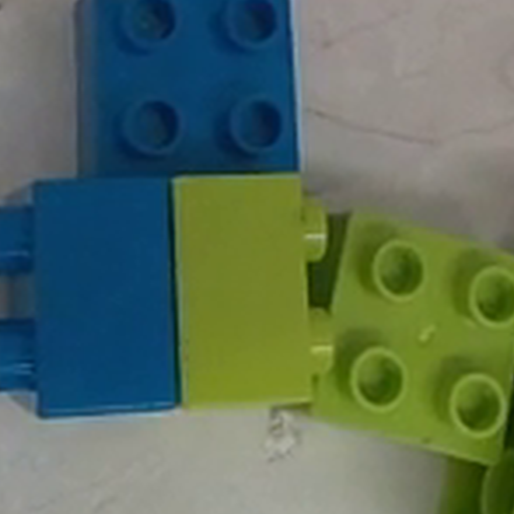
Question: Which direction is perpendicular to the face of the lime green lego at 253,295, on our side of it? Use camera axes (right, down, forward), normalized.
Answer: (0.29, -0.03, -0.96)

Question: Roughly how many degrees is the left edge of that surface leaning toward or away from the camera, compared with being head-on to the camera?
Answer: 17 degrees toward

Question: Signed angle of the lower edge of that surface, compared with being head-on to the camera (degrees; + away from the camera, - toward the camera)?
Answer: 0

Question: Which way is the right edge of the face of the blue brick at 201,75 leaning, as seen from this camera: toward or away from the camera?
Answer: Away

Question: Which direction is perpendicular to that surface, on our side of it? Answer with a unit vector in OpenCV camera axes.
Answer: (0.25, -0.05, -0.97)

